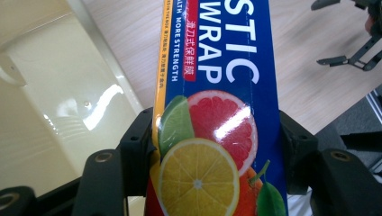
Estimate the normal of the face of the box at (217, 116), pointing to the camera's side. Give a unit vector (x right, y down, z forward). x=0.06, y=-0.26, z=-0.96
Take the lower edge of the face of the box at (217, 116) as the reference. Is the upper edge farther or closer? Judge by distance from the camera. farther
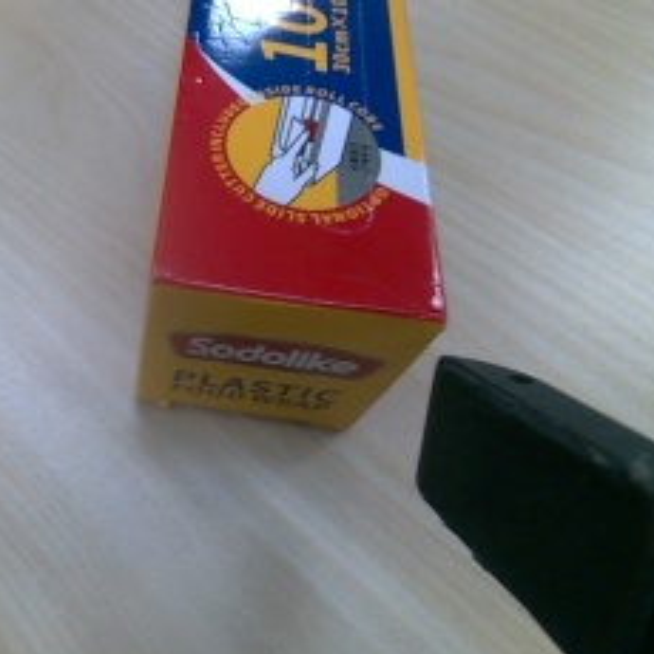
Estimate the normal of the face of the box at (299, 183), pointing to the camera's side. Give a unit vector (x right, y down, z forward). x=0.30, y=-0.47, z=-0.83
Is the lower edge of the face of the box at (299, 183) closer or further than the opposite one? closer
